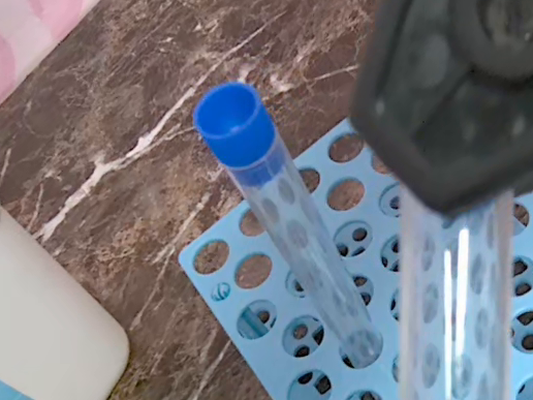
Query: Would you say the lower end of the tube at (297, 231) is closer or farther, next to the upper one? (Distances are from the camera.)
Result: farther
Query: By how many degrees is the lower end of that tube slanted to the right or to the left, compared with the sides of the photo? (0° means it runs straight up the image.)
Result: right by 31°
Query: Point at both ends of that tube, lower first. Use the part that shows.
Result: (375, 361) and (212, 89)
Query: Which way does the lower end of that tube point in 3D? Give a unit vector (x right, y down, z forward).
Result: x=0.37, y=0.58, z=0.73
